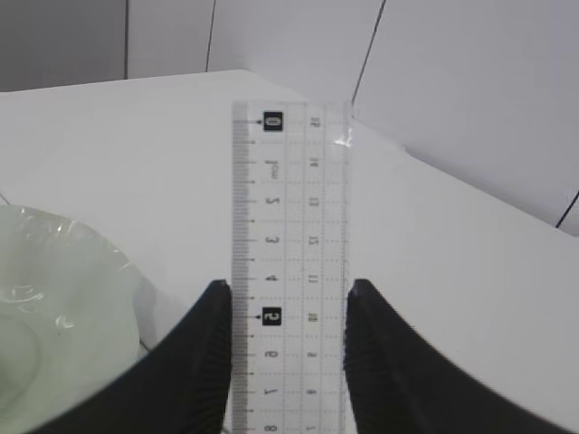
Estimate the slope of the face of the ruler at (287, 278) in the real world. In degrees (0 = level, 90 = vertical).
62°
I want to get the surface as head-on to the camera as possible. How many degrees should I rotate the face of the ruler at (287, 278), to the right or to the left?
turn it 5° left
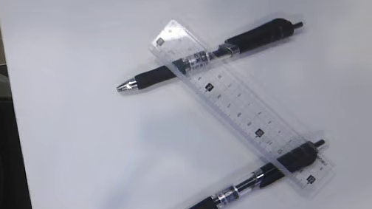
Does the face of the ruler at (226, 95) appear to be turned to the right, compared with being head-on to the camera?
yes
